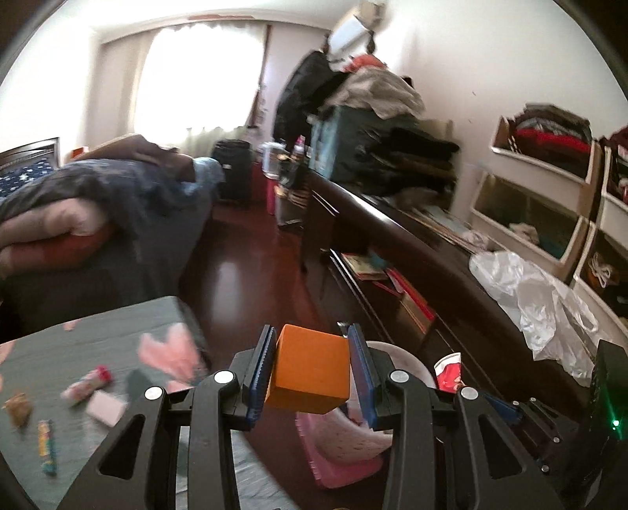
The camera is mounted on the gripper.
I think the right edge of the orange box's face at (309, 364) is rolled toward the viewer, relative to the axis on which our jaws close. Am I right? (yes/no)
No.

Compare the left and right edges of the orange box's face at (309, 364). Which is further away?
The right edge.

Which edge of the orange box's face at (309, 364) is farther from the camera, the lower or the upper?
The upper edge.

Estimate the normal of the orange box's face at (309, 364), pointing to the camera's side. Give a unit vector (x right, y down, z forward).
[0.33, -0.75, -0.57]

